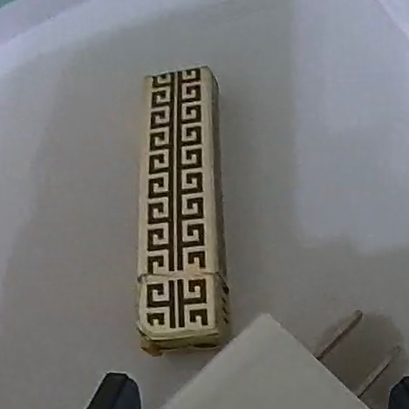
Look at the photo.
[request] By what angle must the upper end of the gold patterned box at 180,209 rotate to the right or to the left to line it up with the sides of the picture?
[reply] Turn it right by 1 degree.
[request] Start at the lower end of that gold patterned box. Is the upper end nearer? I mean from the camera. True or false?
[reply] False.
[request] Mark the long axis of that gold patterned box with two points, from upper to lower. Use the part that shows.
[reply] 179,66 and 184,352
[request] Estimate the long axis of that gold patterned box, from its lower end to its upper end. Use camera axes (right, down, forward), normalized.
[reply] (-0.04, -0.89, 0.45)
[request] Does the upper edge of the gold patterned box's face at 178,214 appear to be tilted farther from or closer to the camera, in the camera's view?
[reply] Farther.
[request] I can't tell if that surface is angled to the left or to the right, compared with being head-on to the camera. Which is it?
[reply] Left.
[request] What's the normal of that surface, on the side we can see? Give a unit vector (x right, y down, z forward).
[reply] (-0.19, -0.44, -0.88)
